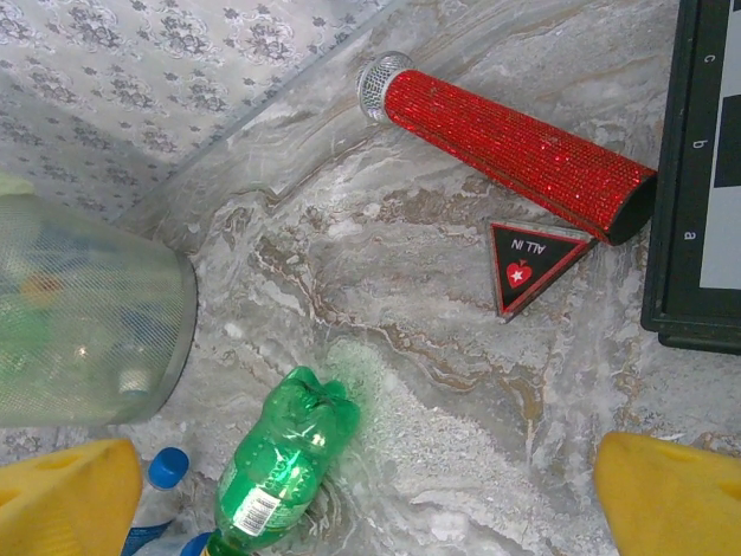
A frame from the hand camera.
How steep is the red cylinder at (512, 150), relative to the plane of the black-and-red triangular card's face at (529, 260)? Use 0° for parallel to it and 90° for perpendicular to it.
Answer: 1 deg
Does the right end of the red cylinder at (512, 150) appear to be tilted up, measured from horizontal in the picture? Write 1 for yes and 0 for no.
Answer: 0
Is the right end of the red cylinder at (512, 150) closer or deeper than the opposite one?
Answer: closer
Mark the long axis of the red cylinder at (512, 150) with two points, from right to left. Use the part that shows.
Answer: (647, 219) and (387, 86)
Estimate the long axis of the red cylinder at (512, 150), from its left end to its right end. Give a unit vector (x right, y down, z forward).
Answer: [0.54, 0.55, -0.64]
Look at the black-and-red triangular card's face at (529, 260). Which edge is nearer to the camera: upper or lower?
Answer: lower
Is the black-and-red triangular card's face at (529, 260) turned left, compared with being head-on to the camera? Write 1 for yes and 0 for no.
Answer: 1
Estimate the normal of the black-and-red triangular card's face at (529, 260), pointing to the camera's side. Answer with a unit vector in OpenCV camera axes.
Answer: [-0.65, -0.25, -0.72]
